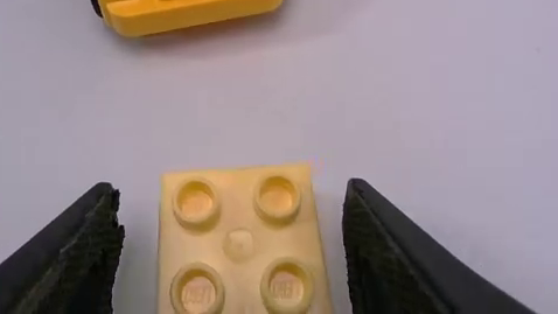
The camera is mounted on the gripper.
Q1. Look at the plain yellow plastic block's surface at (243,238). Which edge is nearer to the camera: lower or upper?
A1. lower

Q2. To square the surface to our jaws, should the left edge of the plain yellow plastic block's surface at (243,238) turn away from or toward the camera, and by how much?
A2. turn it 1° toward the camera

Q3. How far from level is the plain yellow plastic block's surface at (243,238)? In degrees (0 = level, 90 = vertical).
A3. 1°

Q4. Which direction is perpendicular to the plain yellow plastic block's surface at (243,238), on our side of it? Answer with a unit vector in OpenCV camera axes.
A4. (0.05, -0.40, -0.92)

